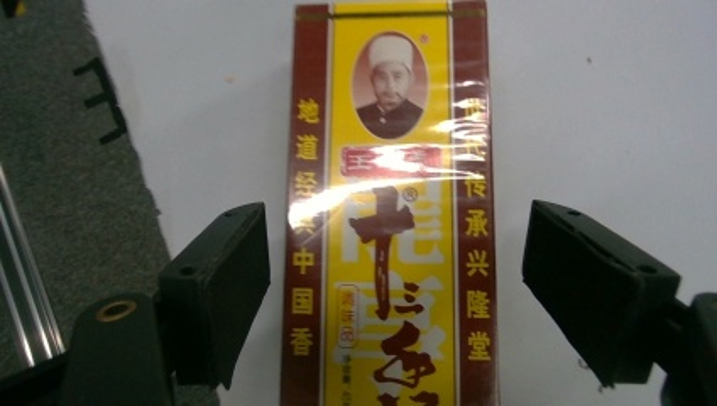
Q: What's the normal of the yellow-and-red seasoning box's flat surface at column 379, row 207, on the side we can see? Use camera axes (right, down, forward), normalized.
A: [-0.06, -0.13, -0.99]
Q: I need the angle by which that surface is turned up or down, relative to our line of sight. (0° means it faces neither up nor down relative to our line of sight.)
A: 7 degrees up
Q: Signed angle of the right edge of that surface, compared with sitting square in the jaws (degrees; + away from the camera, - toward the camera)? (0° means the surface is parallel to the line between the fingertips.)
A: -3
